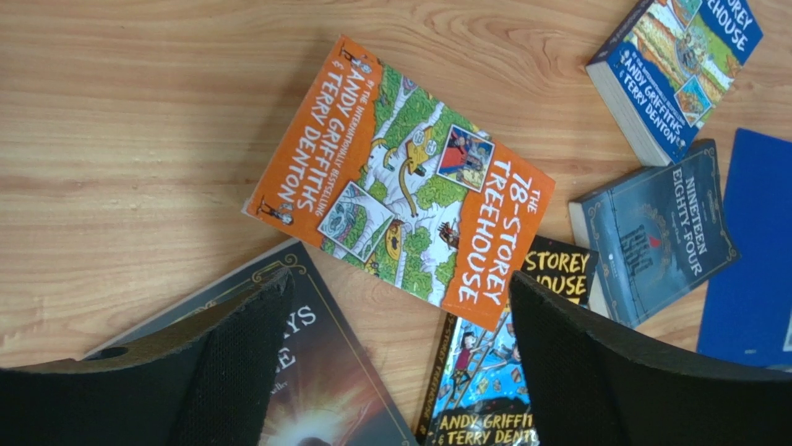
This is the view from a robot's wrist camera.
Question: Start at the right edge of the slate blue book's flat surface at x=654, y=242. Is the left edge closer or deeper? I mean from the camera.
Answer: closer

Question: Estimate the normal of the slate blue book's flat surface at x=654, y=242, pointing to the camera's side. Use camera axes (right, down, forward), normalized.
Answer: [0.36, 0.04, -0.93]

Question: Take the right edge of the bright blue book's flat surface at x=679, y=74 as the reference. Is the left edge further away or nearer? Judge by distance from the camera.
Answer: nearer

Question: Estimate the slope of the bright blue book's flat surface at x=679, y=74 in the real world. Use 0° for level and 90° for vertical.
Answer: 4°

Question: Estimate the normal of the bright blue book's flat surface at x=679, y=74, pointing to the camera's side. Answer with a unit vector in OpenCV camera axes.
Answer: [0.36, 0.07, -0.93]

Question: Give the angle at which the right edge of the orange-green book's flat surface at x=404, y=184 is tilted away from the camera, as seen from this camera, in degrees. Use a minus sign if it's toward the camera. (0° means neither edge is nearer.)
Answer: 23

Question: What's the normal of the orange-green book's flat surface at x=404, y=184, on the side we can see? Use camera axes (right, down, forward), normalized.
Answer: [0.37, 0.01, -0.93]

